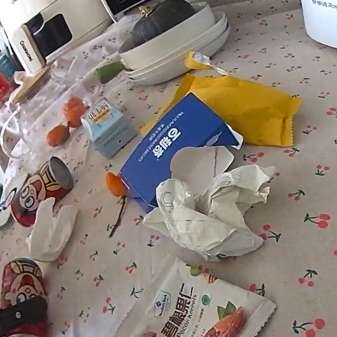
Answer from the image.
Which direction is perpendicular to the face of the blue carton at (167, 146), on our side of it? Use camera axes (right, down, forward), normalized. [-0.44, -0.20, -0.88]
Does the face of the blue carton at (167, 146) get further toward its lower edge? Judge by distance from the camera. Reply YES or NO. NO
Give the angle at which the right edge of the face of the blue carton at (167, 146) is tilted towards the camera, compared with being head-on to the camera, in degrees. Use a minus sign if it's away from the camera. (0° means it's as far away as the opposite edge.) 27
